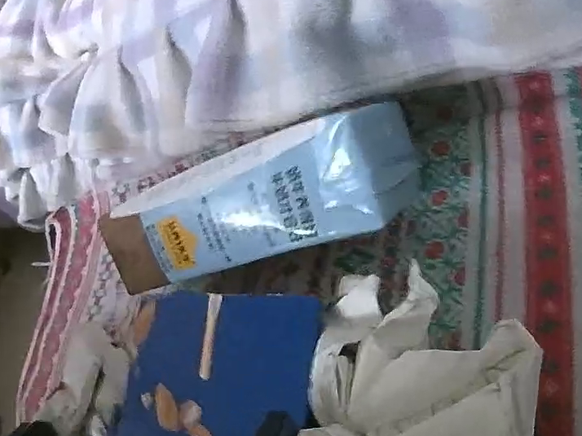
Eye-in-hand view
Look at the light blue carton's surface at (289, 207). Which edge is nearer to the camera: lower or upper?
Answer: upper
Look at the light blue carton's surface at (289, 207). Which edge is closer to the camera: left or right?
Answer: right
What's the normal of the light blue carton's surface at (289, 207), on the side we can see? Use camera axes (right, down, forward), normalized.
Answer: x=-0.46, y=0.20, z=-0.86
